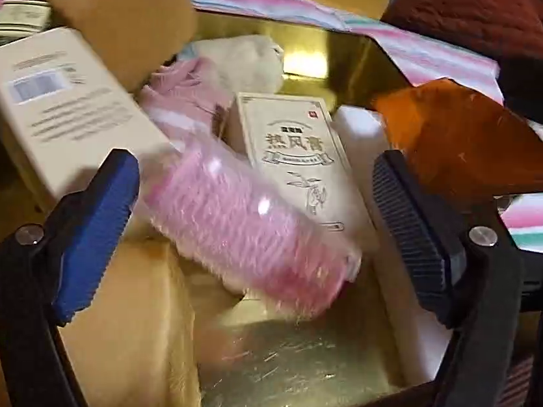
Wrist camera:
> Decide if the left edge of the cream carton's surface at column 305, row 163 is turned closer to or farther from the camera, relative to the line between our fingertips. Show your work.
Normal (right, down, forward): x=0.26, y=-0.49, z=-0.83
Line between the fingertips: x=1.00, y=-0.01, z=0.06
Result: Closer to the camera.
